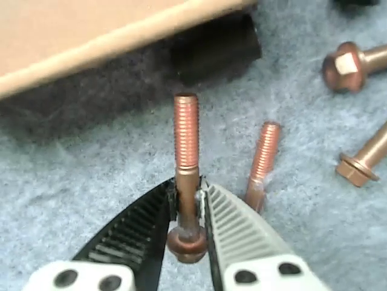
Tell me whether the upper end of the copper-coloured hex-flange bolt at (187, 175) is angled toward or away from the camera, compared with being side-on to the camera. Toward.
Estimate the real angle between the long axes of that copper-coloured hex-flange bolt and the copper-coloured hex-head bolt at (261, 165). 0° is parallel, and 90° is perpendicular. 8°.
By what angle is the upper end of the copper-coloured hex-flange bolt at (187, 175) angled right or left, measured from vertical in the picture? Right by 1°.
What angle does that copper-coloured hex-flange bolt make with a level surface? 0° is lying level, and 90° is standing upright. 2°.
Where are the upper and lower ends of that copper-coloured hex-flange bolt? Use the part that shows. (188, 93) and (186, 262)
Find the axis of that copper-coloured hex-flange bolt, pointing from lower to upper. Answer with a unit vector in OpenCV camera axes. [0.02, -0.93, -0.37]
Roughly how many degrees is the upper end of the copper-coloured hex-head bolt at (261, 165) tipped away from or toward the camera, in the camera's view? Toward by 24°.
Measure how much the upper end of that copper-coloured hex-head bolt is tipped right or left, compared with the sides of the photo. Right by 16°.
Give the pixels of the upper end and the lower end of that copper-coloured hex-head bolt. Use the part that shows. (273, 122) and (249, 209)
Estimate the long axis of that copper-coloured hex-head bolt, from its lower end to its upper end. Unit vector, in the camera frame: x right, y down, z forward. [0.15, -0.91, -0.38]
